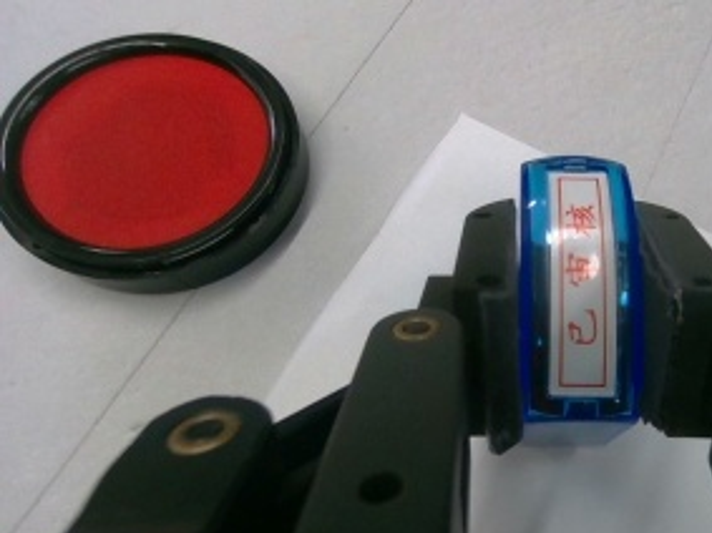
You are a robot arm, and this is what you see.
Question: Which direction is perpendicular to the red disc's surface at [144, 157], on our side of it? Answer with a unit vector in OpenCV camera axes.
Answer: [-0.19, -0.38, -0.91]

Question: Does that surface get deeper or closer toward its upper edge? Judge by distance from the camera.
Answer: deeper

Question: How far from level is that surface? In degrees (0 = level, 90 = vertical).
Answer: 1°

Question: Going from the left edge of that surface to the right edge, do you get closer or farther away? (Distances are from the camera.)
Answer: closer

